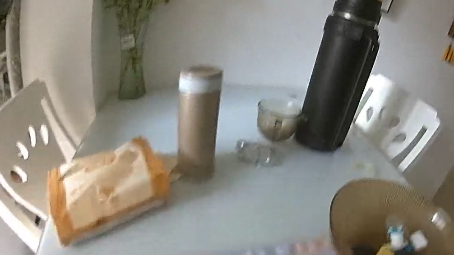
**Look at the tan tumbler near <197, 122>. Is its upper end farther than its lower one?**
no

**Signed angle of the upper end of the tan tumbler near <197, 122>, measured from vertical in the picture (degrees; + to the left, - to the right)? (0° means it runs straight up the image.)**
-2

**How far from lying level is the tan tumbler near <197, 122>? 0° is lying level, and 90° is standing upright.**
88°

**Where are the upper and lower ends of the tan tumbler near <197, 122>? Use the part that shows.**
<200, 66> and <197, 179>

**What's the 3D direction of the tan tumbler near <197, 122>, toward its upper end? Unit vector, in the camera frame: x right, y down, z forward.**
x=0.06, y=-0.89, z=-0.45

